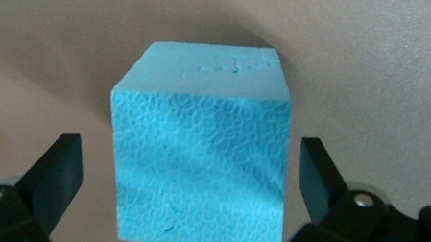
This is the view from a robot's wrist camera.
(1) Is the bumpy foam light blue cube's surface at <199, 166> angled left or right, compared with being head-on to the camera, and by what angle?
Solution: Left by 8°.
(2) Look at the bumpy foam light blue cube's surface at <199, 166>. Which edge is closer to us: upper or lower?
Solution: The upper edge.
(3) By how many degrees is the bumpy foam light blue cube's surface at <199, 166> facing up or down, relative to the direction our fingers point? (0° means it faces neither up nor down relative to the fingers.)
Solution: Down by 6°.
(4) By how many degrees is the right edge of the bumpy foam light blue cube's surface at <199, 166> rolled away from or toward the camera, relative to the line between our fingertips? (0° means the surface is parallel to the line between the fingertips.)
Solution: Toward the camera by 4°.
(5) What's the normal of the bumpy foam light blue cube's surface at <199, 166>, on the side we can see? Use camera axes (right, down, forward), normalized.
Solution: [-0.08, 0.46, -0.89]
